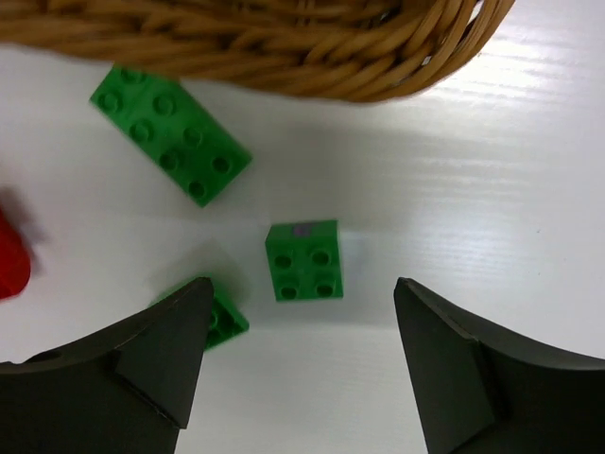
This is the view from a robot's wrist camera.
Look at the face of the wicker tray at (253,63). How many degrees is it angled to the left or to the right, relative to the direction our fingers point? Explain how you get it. Normal (right, down, forward): [-0.08, 0.35, -0.93]
Fingers: [0.00, -0.75, 0.67]
Result: To the left by 5 degrees.
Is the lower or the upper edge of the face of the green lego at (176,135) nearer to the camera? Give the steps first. Normal (right, down, forward): [-0.04, 0.35, -0.94]
Result: The upper edge.
